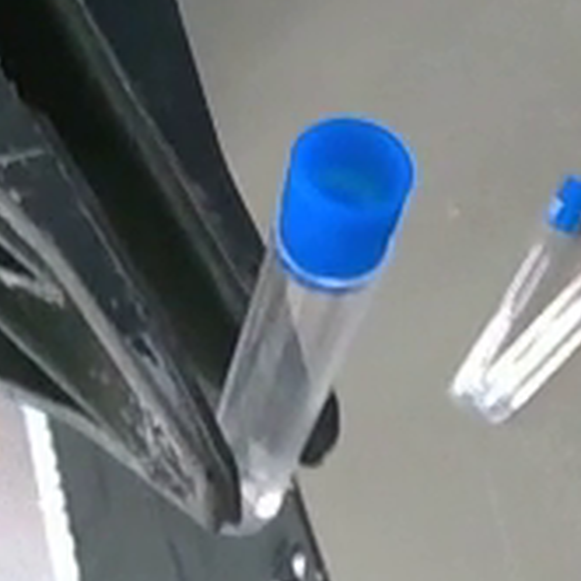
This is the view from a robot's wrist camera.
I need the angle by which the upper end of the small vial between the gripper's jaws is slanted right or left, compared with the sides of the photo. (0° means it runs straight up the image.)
right by 18 degrees
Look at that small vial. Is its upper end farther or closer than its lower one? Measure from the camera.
closer
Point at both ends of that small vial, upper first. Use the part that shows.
(368, 121) and (235, 529)
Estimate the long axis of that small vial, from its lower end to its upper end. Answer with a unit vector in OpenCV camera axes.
x=0.16, y=-0.53, z=-0.83
